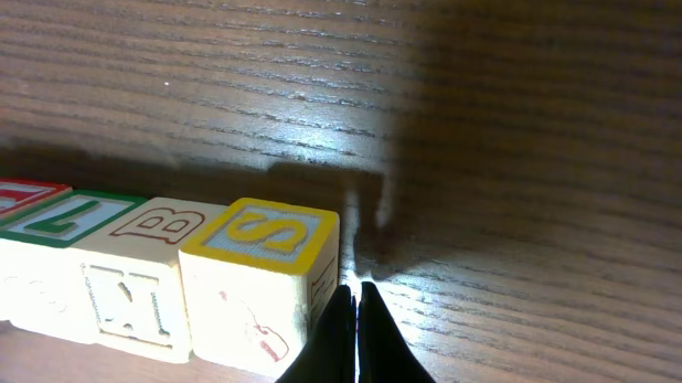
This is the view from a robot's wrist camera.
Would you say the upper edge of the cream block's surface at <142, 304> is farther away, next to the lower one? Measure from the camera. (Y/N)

N

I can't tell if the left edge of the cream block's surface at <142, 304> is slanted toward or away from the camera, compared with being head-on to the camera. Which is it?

away from the camera

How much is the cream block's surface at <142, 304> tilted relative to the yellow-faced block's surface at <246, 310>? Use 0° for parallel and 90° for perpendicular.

2 deg

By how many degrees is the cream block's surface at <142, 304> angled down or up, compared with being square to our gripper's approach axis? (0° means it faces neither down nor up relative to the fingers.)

up by 5 deg

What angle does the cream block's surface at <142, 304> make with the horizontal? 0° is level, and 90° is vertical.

3 deg

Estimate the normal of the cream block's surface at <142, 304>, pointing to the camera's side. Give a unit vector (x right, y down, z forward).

x=-0.20, y=0.35, z=-0.91

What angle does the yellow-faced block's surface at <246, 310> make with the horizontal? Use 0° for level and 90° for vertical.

1 deg

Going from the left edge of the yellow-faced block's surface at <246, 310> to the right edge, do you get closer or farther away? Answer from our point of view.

closer

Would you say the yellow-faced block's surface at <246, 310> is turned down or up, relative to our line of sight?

down

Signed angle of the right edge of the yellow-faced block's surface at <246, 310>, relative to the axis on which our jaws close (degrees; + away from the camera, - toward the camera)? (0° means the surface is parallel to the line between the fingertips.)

-12

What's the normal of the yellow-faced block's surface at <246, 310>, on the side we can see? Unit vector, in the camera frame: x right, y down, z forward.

x=-0.24, y=0.36, z=-0.90

